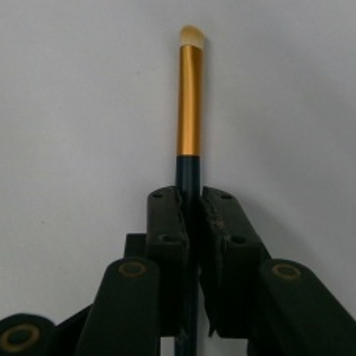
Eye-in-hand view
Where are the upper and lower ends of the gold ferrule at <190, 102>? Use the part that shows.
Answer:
<192, 44> and <188, 155>
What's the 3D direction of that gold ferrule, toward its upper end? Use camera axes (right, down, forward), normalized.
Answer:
x=0.04, y=-1.00, z=0.05
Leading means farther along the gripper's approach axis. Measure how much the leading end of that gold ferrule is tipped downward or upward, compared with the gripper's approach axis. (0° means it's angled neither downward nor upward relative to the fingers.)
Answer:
71 degrees up.
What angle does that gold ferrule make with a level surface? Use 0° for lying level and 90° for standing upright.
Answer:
4 degrees.
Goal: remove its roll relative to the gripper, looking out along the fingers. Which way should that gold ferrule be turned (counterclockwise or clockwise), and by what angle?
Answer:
Turn it 2 degrees CCW.
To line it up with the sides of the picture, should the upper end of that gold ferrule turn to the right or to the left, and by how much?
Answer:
Turn it 2 degrees left.
